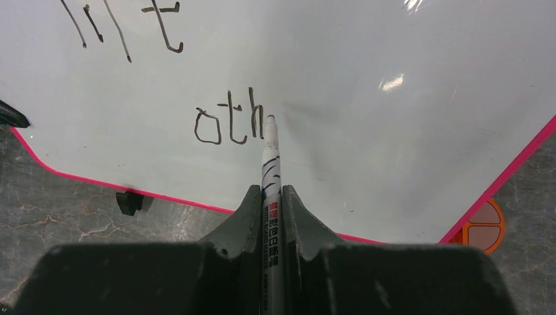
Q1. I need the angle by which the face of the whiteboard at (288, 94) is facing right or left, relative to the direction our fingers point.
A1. Left by 12°.

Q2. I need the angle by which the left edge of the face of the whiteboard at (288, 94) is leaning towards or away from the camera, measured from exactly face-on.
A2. Away from the camera by 12°.

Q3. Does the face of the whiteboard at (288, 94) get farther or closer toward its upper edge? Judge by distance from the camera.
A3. Closer.

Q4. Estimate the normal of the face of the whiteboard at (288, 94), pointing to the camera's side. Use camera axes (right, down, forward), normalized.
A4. x=-0.21, y=0.68, z=-0.71

